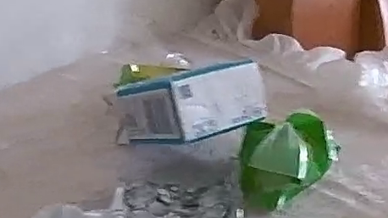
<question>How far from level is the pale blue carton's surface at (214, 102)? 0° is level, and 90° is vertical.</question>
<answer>64°.</answer>
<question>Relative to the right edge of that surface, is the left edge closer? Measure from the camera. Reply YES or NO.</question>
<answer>YES</answer>
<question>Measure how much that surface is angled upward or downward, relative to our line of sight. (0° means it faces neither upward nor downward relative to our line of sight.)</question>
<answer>2° up.</answer>
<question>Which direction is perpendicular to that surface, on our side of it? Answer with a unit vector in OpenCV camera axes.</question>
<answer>(0.51, -0.02, -0.86)</answer>
